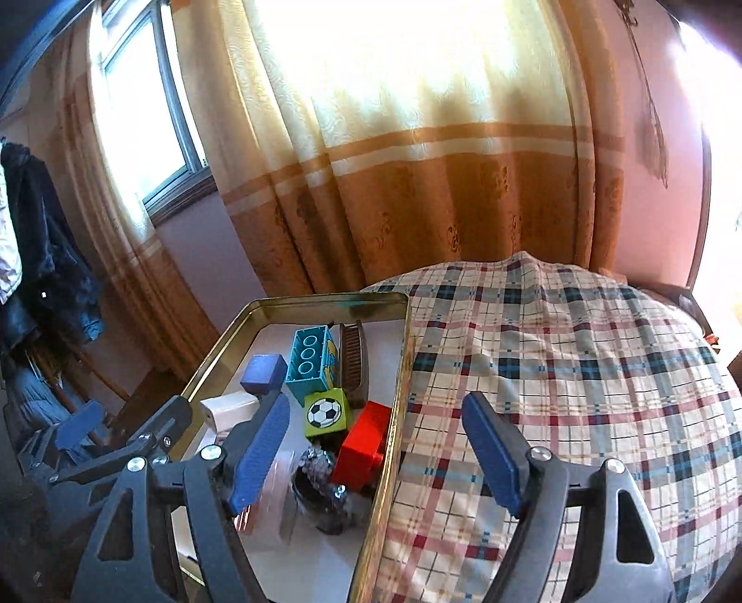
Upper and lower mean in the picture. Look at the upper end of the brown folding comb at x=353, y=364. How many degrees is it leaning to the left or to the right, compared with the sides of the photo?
left by 2 deg
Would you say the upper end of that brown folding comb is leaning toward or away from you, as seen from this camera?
away
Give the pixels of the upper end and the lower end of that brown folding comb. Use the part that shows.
x=352, y=321 and x=355, y=408
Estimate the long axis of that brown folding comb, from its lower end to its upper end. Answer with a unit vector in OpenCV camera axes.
x=-0.07, y=-0.57, z=0.82
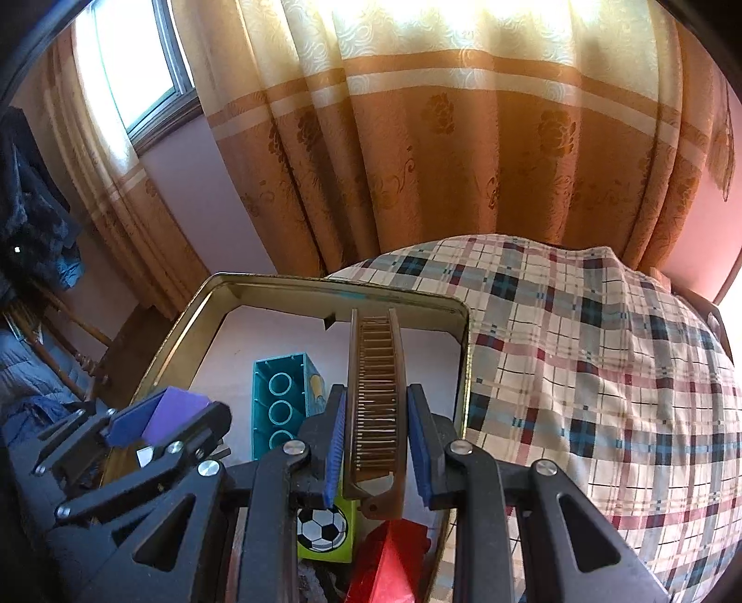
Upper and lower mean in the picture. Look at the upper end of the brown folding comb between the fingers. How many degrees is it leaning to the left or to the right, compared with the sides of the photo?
right by 1 deg
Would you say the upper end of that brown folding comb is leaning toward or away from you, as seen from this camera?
away
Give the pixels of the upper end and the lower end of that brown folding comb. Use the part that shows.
x=377, y=309 and x=373, y=519
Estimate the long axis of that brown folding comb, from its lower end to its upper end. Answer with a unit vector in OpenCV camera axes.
x=0.02, y=-0.77, z=0.64
